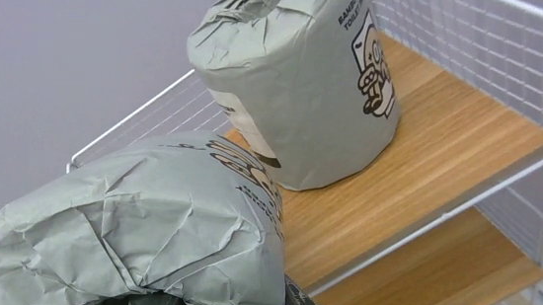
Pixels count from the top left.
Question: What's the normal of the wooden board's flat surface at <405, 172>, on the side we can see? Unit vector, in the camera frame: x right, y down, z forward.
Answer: [-0.44, -0.63, -0.64]

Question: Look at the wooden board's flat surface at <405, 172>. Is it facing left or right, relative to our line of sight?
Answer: Left

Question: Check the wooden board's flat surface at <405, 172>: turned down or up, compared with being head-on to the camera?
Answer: Up

